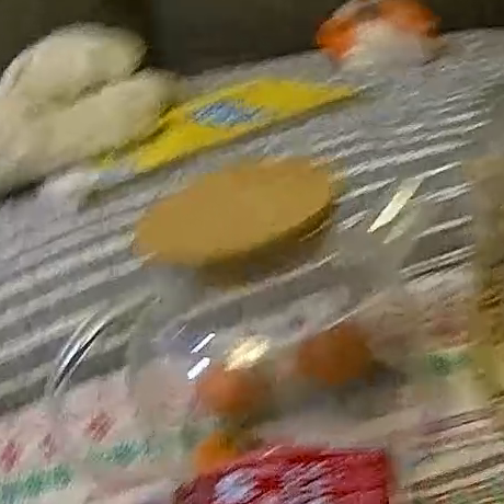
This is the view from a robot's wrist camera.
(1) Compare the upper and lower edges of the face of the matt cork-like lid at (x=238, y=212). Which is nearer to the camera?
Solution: Lower
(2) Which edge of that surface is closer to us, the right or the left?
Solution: Right
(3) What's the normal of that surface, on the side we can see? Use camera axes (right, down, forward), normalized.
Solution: (-0.25, -0.82, -0.51)
